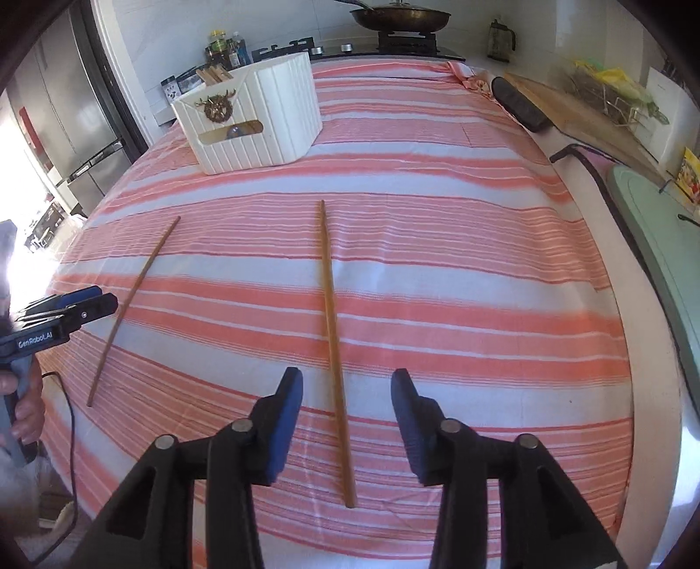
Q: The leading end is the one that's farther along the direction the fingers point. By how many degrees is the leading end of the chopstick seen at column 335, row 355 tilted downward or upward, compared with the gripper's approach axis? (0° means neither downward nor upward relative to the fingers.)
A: Up by 44 degrees
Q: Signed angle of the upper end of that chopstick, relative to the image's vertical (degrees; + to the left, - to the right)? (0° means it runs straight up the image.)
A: 6
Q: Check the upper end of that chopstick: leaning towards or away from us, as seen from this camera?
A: Away
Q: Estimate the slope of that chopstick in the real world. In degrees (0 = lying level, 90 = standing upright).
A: 1 degree
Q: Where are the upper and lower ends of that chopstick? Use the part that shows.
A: column 321, row 200 and column 351, row 508
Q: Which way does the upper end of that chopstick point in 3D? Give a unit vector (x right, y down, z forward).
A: x=-0.11, y=-0.81, z=0.57
